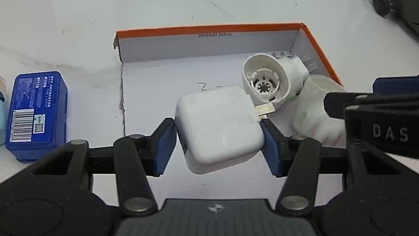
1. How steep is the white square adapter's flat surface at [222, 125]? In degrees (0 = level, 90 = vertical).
2°.
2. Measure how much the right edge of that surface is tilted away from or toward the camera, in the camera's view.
Away by 11°.
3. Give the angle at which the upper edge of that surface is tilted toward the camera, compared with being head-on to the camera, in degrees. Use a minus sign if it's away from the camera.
-26
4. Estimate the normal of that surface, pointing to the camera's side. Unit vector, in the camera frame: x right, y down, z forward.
(0.13, -0.46, -0.88)
